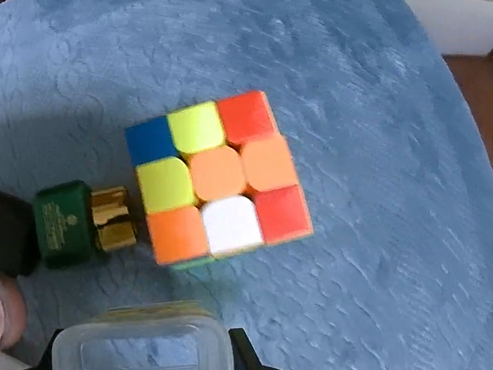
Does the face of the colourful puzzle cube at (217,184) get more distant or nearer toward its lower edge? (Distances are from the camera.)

nearer

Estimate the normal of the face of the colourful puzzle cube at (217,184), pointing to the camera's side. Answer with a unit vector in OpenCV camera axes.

x=0.05, y=-0.22, z=-0.97

